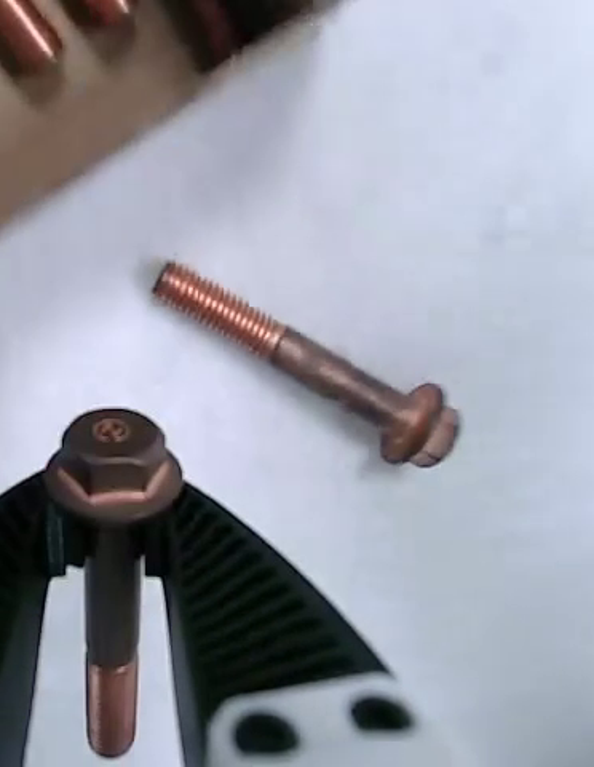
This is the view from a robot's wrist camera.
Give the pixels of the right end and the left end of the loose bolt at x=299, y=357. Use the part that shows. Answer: x=452, y=448 and x=158, y=274
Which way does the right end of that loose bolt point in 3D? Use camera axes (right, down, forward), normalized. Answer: x=0.82, y=0.49, z=0.29
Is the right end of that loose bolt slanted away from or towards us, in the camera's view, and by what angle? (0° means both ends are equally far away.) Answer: 17 degrees away from us
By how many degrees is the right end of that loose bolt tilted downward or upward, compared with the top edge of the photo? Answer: 31 degrees downward
